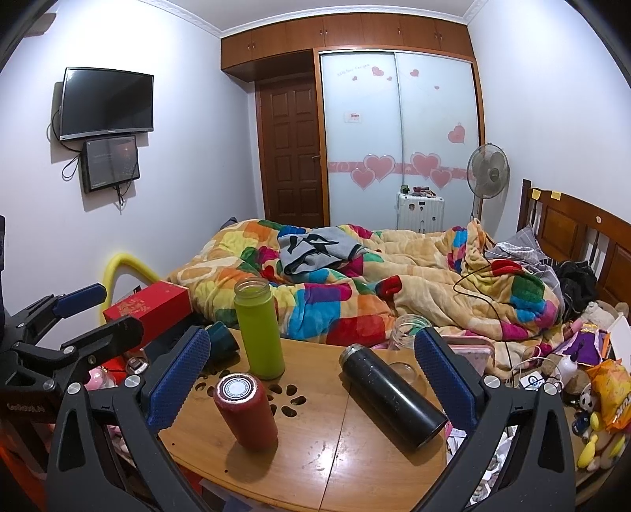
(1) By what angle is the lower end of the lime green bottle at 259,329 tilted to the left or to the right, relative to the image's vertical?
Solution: right by 12 deg
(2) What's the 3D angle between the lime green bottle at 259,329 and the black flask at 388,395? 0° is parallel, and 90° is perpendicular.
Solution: 89 deg
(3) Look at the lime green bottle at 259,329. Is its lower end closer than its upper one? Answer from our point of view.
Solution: no
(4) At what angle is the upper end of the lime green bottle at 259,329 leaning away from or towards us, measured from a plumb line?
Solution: away by 2 deg
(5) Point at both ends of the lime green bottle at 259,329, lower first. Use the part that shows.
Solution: 270,380 and 249,278
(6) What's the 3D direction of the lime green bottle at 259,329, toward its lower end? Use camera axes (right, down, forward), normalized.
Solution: (0.06, 0.94, 0.33)
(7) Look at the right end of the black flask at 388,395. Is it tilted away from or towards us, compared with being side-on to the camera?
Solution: towards
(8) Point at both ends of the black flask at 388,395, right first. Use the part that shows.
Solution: 433,437 and 344,350
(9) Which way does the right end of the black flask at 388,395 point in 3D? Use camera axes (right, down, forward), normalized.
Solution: (0.46, 0.29, -0.84)
